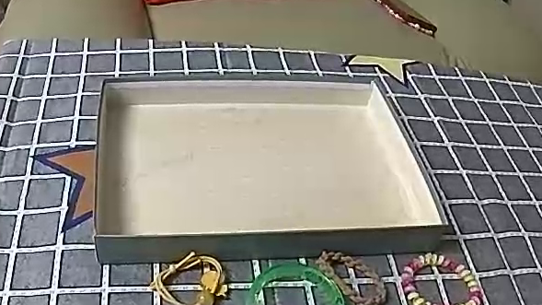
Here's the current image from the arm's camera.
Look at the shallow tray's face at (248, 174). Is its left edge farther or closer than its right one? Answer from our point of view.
Closer
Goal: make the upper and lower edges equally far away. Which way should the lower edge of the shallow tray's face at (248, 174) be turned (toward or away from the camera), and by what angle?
Turn it away from the camera by 47°
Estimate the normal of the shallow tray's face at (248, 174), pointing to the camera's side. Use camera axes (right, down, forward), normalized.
(0.14, -0.75, -0.65)
